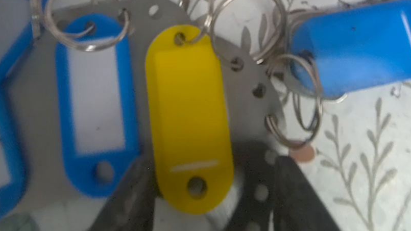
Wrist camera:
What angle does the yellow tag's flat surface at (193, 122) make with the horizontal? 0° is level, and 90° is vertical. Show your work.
Normal (right, down, forward): (-0.01, 0.22, -0.98)
Up: (-0.05, 0.21, -0.98)
Result: 2°

